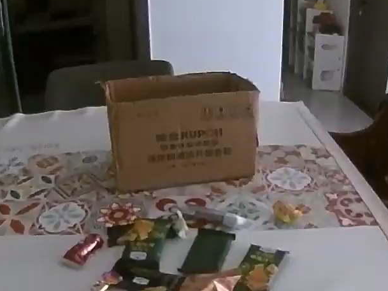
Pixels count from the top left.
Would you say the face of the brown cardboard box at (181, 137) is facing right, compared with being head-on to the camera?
Yes
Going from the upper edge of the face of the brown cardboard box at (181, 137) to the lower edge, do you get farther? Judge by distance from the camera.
Yes
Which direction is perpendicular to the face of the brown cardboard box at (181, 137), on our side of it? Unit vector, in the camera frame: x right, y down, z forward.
[0.21, 0.41, -0.89]
